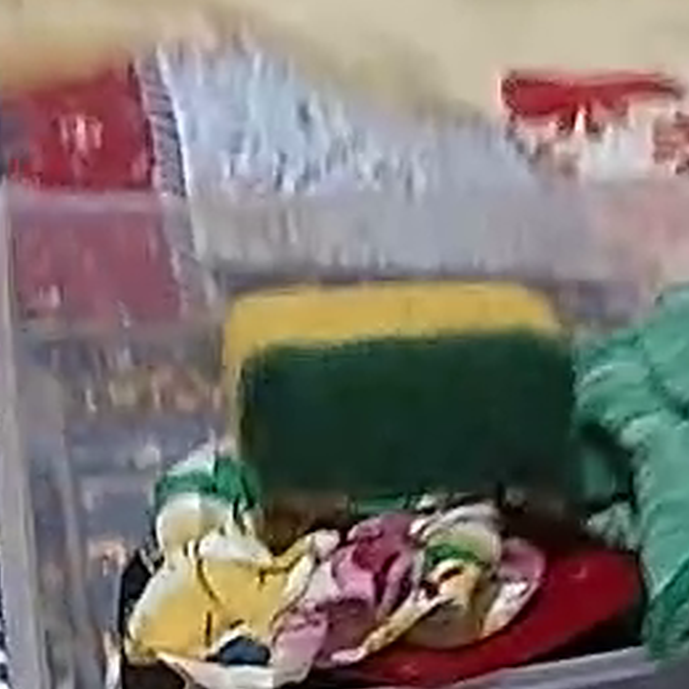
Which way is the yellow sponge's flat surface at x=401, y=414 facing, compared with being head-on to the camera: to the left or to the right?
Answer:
Right
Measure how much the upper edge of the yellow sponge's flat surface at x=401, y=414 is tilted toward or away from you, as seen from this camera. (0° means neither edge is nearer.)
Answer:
Toward by 29 degrees
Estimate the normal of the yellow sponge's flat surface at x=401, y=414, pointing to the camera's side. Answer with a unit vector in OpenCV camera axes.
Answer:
[0.15, 0.44, -0.88]
